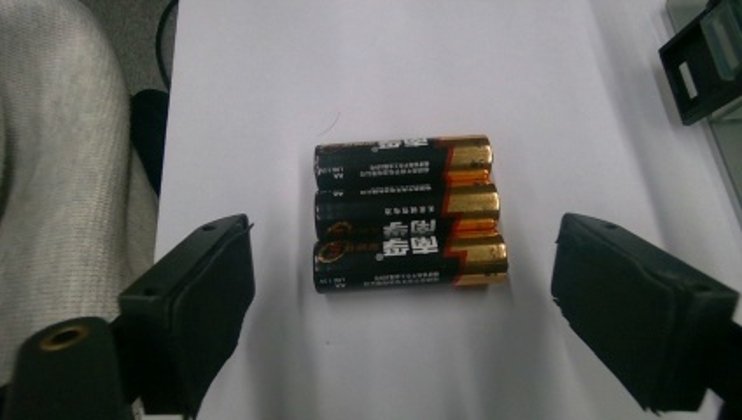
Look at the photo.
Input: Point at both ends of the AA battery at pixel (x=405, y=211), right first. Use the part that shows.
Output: (x=499, y=205) and (x=315, y=217)
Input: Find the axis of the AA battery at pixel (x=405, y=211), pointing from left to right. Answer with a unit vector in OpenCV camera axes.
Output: (1.00, -0.07, -0.01)
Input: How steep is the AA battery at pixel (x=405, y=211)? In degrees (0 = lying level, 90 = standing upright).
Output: 1°
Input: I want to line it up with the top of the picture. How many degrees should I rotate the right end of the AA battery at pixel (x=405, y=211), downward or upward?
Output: Turn it down by 4°
